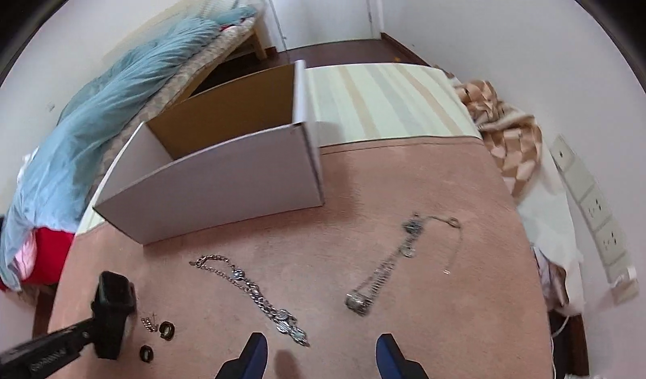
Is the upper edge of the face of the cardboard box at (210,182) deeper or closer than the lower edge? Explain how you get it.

Normal (right, down, forward): [0.08, 0.74, -0.67]
Result: Closer

